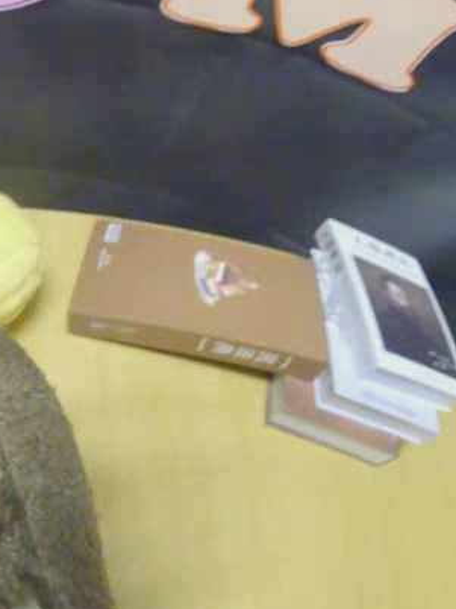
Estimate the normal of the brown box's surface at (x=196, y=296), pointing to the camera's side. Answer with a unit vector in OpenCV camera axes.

[0.30, -0.67, -0.68]

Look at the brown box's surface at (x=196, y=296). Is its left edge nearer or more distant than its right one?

Nearer

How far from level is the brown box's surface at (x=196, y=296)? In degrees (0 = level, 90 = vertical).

8°

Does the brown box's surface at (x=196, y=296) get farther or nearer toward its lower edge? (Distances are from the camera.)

Nearer

